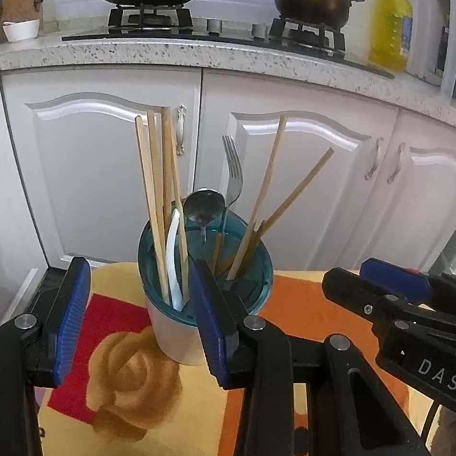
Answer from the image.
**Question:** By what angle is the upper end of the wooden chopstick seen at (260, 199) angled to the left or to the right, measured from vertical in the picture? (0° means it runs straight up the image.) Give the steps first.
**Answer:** Ends: upper (284, 115); lower (229, 280)
Result: right by 18°

